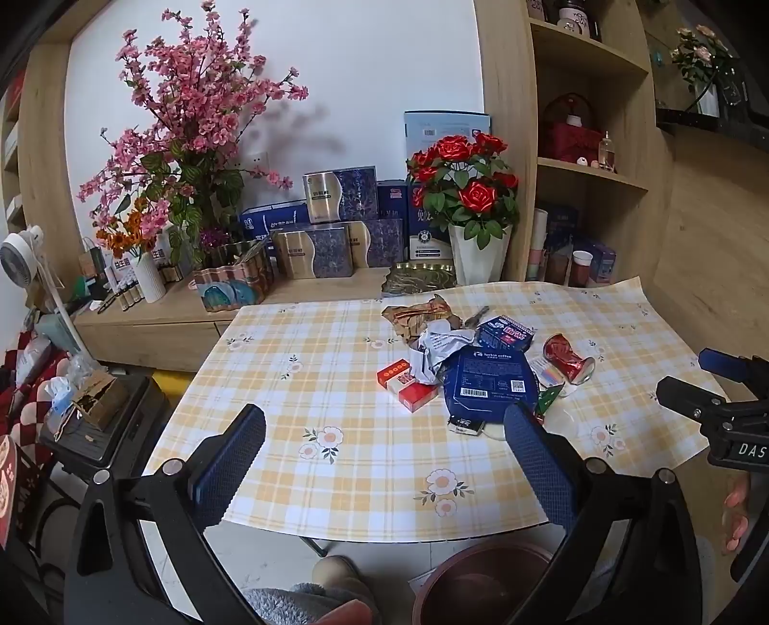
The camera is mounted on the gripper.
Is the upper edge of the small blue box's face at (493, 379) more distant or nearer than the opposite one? More distant.
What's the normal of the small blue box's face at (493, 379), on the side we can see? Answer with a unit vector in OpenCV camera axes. x=-0.01, y=-0.92, z=-0.39
